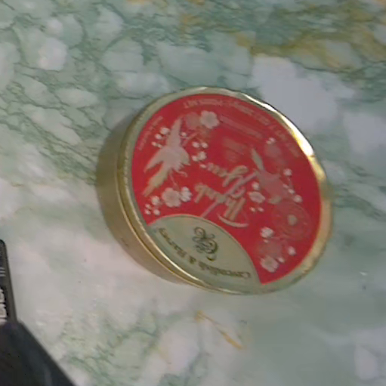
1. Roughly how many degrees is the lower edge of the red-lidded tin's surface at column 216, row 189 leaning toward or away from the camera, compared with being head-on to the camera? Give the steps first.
Normal (right, down, forward): [0.49, -0.12, -0.87]
Result: 9 degrees toward.
